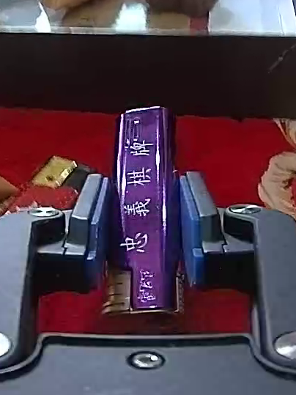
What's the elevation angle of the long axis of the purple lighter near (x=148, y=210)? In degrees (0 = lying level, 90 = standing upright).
1°
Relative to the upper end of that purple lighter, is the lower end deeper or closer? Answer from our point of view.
closer
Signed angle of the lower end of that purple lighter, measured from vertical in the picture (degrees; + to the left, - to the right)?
-1
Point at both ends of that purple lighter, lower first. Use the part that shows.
(x=150, y=311) and (x=145, y=107)
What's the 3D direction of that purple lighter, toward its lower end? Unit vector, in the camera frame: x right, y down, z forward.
x=0.02, y=0.72, z=-0.69
